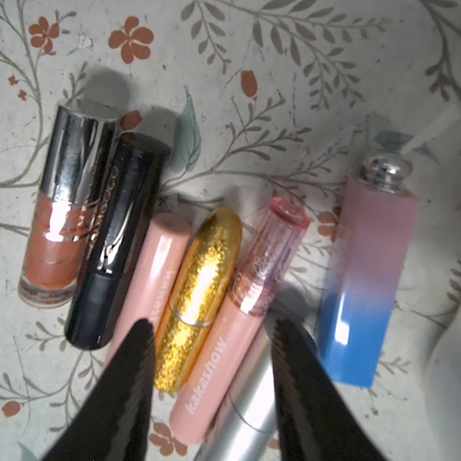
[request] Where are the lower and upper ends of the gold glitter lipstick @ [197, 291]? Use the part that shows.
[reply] [161, 392] and [228, 207]
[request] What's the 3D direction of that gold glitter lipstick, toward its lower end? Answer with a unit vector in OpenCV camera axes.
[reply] x=-0.35, y=0.86, z=0.39
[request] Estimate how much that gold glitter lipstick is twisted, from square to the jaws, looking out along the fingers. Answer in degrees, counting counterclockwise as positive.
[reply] -20
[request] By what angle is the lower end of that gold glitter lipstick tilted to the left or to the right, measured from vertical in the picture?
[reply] 20° left
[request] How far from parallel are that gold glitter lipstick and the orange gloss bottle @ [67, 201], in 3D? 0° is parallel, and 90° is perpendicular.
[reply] 2°
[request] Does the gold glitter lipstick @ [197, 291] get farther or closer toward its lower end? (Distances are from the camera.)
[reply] farther
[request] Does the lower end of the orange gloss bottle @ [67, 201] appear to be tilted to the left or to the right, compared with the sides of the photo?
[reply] left
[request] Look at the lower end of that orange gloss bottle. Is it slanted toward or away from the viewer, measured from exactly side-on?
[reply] away
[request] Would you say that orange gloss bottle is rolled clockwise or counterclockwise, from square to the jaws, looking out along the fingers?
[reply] CW
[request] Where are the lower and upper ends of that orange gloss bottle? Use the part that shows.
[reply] [39, 305] and [92, 109]
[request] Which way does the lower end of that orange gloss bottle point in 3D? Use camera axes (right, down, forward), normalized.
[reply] x=-0.34, y=0.87, z=0.35
